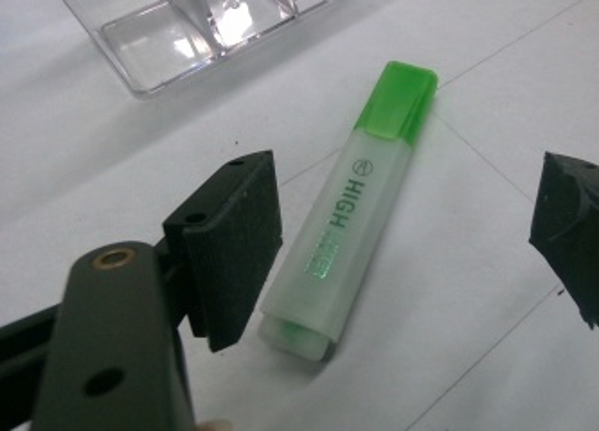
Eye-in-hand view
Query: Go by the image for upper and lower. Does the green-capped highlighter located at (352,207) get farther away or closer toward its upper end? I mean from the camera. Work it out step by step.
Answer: Ends: upper (413,63); lower (291,352)
Axis, lower to upper (right, down, forward): x=0.40, y=-0.84, z=0.36
Result: Farther away.
